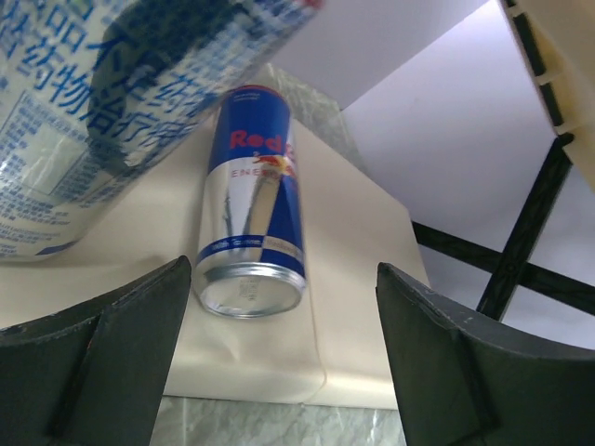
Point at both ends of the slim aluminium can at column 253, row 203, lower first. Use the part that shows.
column 252, row 317 and column 255, row 85

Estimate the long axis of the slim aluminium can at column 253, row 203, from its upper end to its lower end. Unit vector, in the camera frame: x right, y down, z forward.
x=0.05, y=0.83, z=-0.55

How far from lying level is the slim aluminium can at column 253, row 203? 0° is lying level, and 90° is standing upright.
2 degrees.

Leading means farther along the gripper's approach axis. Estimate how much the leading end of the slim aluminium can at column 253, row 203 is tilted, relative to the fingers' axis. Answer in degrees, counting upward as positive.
6

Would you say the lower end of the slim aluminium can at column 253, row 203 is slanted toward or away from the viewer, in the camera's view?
Toward.

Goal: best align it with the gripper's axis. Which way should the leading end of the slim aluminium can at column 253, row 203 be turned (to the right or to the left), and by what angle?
Turn it 4 degrees right.

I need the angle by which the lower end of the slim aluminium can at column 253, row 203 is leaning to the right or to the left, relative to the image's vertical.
1 degree left.

